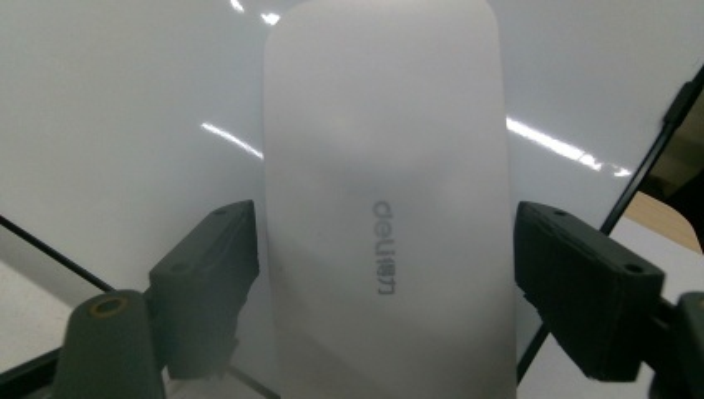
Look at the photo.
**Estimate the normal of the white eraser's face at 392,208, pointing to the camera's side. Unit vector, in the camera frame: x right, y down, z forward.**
x=-0.07, y=-0.08, z=-0.99

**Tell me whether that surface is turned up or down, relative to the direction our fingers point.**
up

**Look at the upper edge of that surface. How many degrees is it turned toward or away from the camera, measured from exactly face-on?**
3° away

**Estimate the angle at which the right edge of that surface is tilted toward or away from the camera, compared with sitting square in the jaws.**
4° toward

